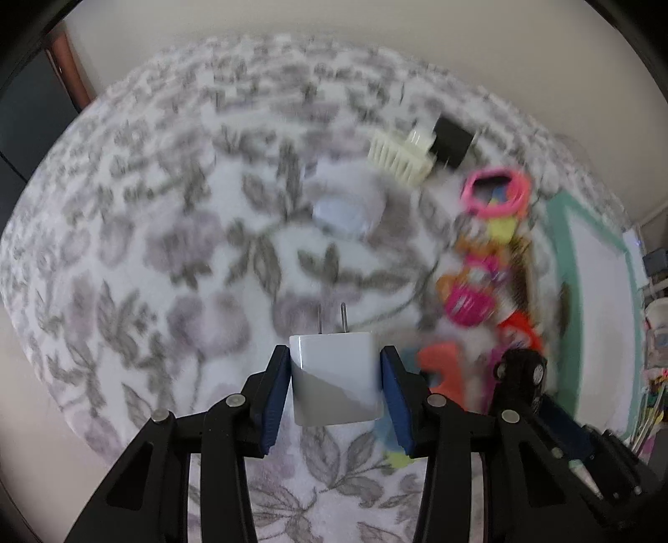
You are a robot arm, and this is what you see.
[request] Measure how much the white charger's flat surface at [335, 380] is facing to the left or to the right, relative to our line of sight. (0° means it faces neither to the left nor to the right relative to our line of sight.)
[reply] To the right by 5 degrees.
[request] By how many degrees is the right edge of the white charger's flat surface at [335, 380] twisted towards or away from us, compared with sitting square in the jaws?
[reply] Away from us by 4 degrees.
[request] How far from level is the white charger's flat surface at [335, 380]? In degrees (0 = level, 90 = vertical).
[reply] 11 degrees.
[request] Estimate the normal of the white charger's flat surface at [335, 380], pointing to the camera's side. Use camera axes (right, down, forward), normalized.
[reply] x=0.08, y=-0.15, z=-0.98
